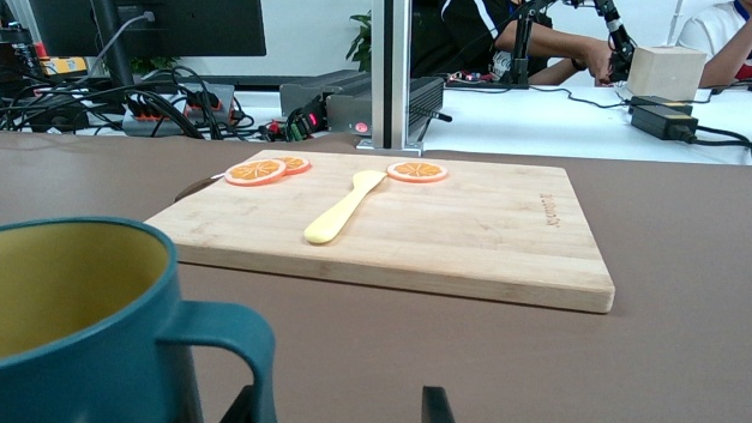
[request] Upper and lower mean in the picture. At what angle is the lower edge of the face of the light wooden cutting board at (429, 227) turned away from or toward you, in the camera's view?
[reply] toward me by 65°
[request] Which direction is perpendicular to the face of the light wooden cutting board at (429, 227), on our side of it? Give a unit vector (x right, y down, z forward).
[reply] [0.00, -0.92, -0.39]
